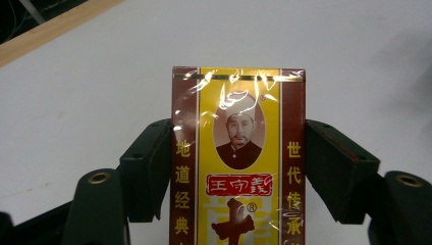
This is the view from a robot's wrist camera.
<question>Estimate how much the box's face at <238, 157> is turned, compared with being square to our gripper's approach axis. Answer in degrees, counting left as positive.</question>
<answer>0</answer>
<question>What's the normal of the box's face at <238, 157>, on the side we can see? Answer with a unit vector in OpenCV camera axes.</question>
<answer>(0.00, -0.10, -0.99)</answer>
